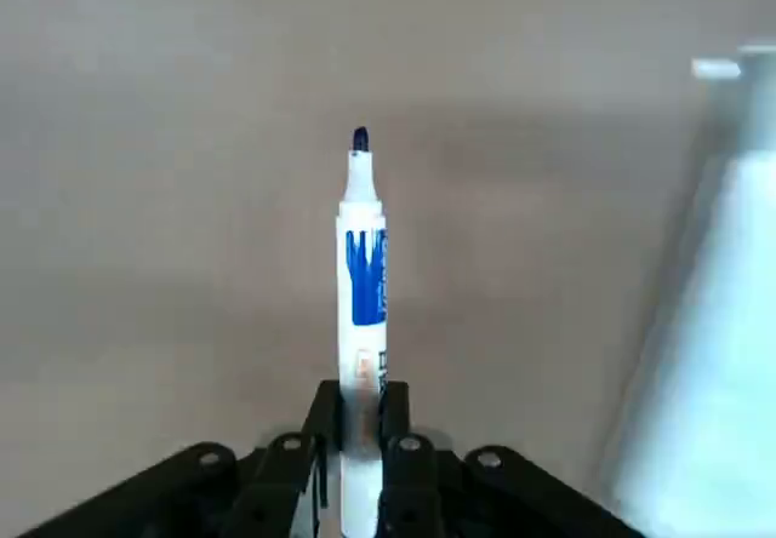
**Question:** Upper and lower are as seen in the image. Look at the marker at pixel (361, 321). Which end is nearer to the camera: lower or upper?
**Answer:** Upper

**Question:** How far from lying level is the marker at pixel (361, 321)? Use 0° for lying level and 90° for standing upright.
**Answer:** 14 degrees

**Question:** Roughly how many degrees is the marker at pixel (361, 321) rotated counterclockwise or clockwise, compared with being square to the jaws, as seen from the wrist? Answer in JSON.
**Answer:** {"direction": "none", "degrees": 0}

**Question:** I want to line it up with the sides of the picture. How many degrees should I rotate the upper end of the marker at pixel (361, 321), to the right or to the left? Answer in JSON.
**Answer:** {"turn": "none", "degrees": 0}

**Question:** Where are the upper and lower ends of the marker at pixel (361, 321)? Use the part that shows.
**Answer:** (360, 127) and (362, 537)

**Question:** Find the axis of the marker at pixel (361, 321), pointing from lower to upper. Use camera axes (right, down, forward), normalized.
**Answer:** (0.00, -0.99, -0.13)

